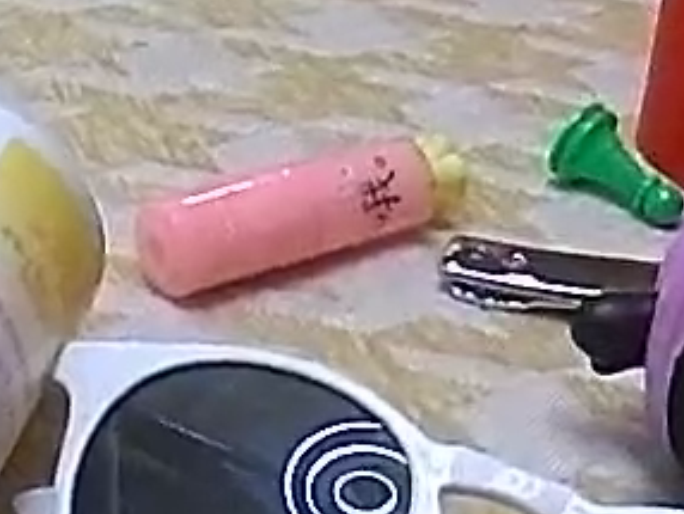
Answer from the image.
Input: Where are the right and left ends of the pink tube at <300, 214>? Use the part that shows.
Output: <461, 167> and <139, 264>
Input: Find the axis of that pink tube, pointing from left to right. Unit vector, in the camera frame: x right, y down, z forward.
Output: (0.83, -0.27, 0.48)
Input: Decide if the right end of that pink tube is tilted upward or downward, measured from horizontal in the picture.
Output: Up.
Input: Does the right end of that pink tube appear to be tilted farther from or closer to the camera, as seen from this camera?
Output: Farther.
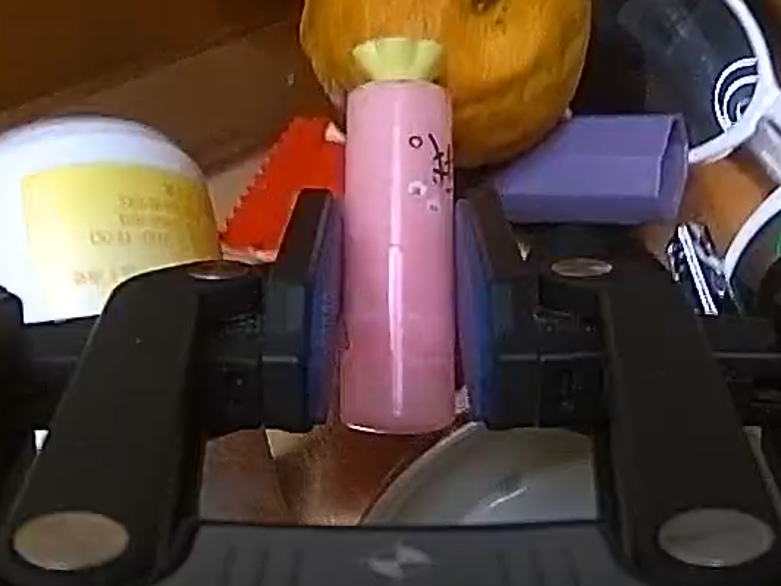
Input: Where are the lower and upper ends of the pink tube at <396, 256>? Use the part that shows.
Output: <399, 432> and <394, 80>
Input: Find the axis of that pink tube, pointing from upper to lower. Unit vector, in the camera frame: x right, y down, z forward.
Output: (0.01, 0.90, -0.45)
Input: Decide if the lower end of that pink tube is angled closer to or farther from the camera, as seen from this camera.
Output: Closer.
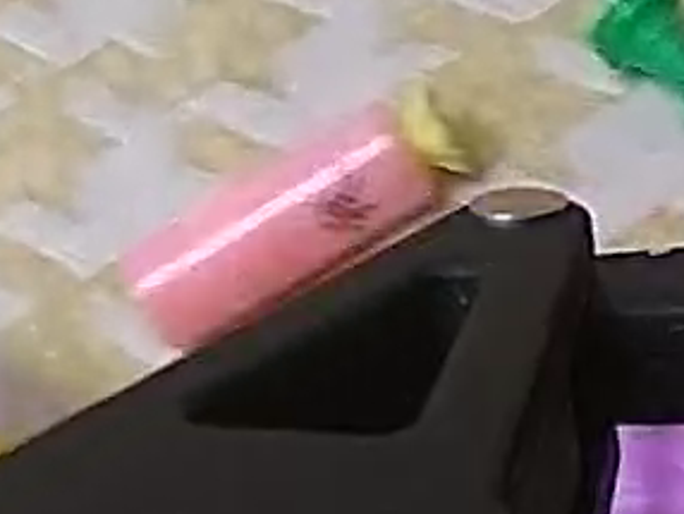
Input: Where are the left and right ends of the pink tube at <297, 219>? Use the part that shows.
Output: <139, 311> and <457, 126>
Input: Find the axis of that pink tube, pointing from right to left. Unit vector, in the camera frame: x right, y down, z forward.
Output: (-0.84, 0.48, 0.26)
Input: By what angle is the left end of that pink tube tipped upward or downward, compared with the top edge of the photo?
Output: Down by 30 degrees.
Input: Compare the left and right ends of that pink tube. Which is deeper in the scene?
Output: Left.
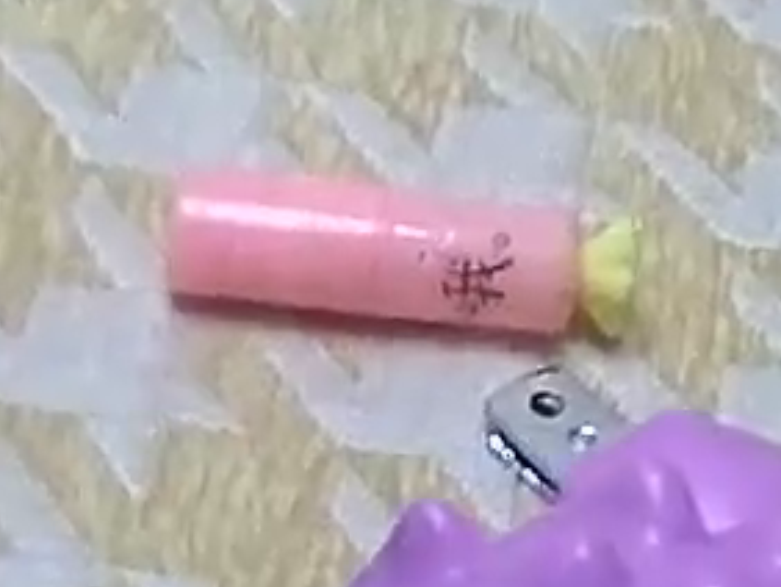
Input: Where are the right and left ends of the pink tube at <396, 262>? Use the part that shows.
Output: <632, 290> and <161, 233>
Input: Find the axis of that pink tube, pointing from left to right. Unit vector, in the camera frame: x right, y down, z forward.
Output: (0.99, 0.12, 0.00)
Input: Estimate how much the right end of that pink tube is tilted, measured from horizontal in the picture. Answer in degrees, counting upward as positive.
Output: -7
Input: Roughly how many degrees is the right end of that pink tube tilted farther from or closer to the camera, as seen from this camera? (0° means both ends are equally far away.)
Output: 0 degrees.
